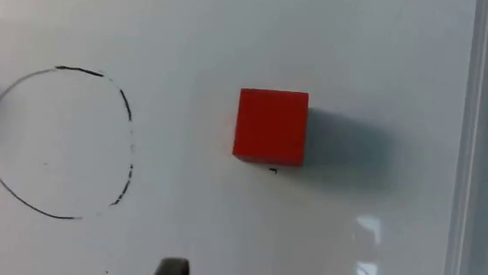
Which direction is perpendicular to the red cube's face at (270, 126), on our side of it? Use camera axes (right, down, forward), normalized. [-0.14, -0.15, -0.98]
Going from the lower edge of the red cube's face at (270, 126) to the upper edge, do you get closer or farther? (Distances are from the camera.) Farther.
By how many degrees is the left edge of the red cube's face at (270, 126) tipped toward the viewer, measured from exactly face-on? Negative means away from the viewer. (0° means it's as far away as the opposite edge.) -5
